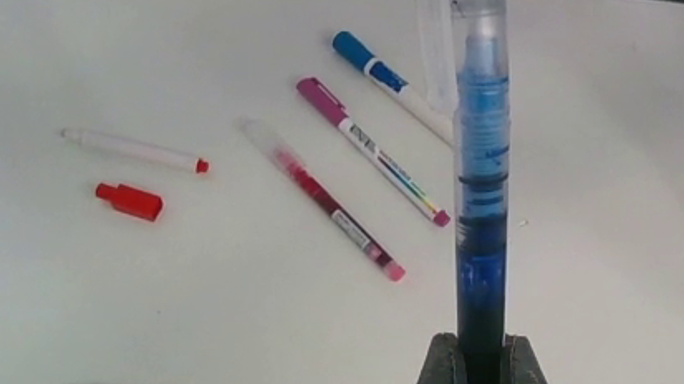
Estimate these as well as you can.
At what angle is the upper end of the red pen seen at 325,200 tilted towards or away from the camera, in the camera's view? away from the camera by 25°
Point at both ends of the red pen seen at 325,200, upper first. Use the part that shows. 244,115 and 401,279
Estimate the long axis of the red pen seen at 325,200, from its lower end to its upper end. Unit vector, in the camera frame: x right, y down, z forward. [-0.63, -0.66, 0.41]
